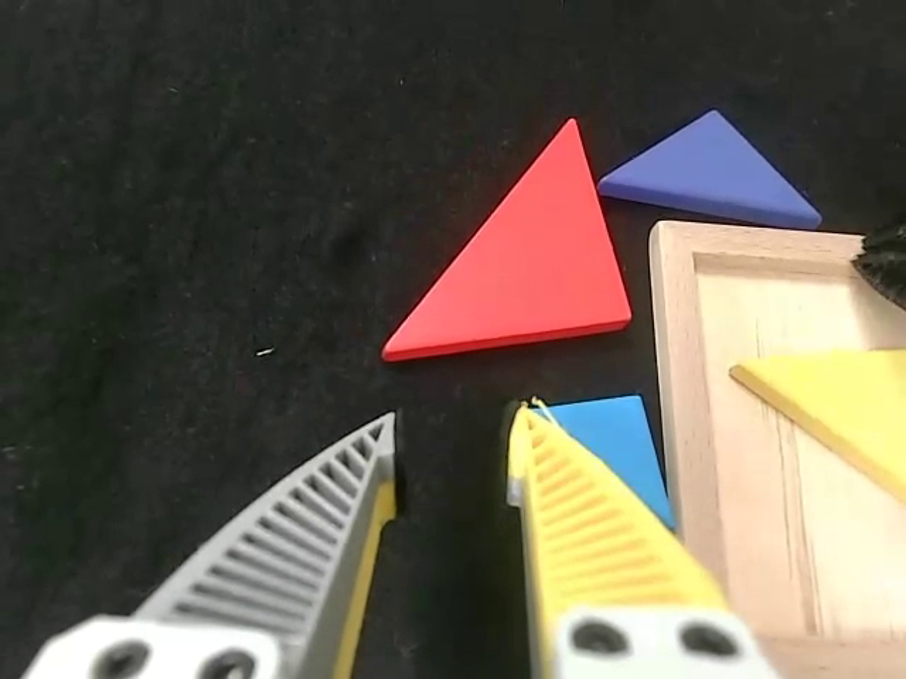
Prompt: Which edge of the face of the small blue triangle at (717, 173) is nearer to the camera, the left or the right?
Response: The left edge

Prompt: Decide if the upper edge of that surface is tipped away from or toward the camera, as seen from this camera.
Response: Away from the camera

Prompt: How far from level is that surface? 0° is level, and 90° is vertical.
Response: 0°

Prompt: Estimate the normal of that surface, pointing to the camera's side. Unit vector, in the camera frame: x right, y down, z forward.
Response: x=0.08, y=-0.36, z=-0.93

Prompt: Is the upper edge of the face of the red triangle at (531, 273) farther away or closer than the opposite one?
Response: Farther away

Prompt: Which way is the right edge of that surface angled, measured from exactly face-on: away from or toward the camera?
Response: Away from the camera

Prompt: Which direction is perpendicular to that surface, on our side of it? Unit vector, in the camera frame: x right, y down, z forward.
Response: x=0.07, y=-0.31, z=-0.95

